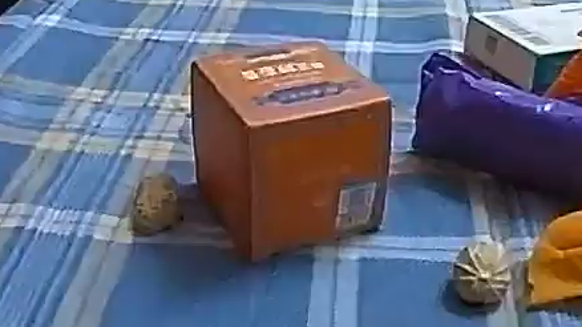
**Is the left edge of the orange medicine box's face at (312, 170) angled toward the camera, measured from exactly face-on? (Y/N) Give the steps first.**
Normal (right, down, forward): (0.40, 0.45, -0.80)
Result: Y

